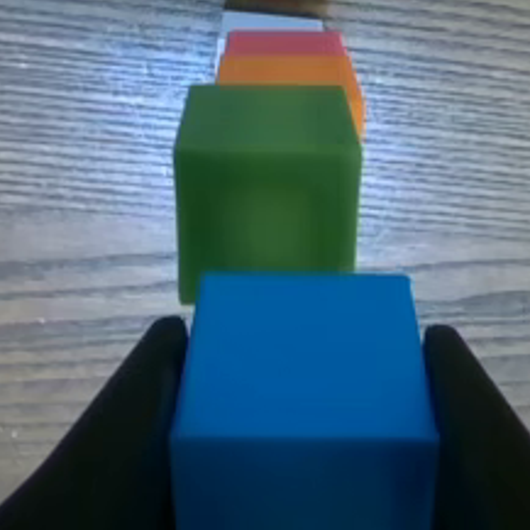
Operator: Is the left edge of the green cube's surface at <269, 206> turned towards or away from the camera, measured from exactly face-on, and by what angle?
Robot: 3 degrees away
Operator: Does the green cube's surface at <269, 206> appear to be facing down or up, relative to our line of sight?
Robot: Down
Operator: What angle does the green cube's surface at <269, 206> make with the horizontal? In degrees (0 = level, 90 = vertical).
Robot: 9 degrees
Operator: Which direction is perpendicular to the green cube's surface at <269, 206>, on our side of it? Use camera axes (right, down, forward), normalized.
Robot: x=-0.05, y=0.38, z=-0.92
